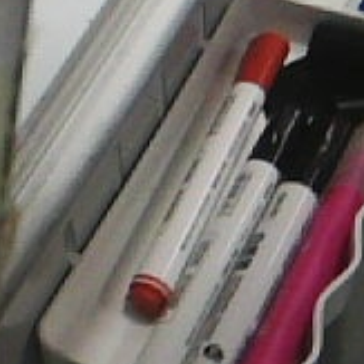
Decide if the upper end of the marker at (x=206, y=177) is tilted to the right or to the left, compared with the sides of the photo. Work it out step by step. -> Ends: upper (x=277, y=33); lower (x=138, y=314)
Result: To the right
